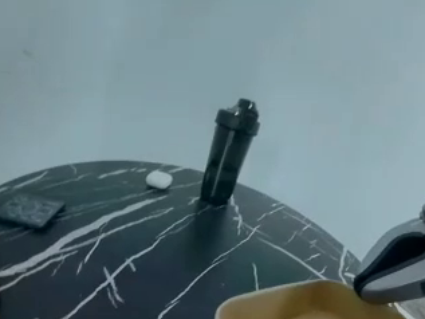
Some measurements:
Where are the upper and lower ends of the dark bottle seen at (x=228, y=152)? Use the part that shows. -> (x=246, y=99) and (x=212, y=203)
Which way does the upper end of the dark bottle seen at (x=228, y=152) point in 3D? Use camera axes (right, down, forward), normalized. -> x=0.27, y=-0.92, z=-0.30
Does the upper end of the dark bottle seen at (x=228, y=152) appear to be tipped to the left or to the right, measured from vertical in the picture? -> Right.
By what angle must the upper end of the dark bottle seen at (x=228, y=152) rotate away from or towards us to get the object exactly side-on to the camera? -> Turn it 15° away from us.
